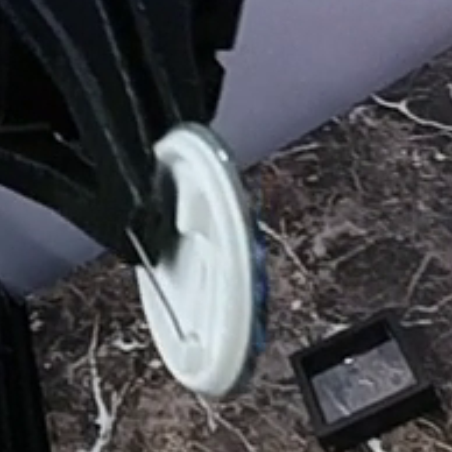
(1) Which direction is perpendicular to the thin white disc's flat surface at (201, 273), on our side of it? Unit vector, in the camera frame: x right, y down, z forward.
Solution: (-0.86, 0.05, -0.51)
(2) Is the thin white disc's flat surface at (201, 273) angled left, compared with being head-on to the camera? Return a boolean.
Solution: True
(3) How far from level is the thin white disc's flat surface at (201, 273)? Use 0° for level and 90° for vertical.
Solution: 54 degrees.
